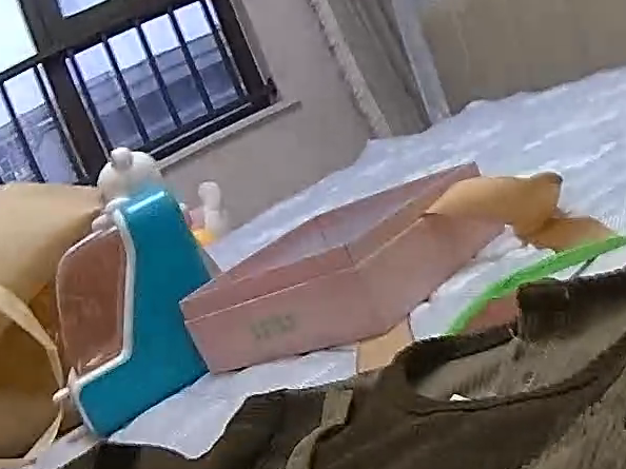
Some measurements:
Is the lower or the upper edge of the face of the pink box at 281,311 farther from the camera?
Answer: the lower edge
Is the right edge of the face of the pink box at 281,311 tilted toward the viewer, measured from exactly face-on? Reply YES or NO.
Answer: YES
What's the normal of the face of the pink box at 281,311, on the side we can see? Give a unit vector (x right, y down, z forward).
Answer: [-0.62, 0.25, -0.74]
